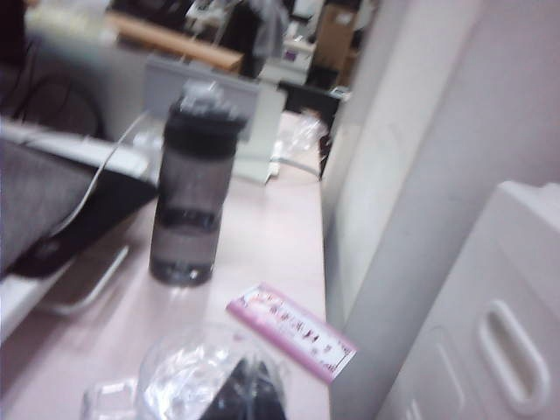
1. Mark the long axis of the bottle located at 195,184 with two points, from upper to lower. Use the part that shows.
212,82 and 177,285
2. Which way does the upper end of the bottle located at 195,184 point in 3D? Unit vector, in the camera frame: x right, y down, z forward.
(0.25, -0.86, -0.45)
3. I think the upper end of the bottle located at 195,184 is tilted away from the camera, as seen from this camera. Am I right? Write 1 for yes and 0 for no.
0
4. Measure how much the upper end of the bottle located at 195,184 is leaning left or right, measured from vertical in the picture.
Right by 10°.
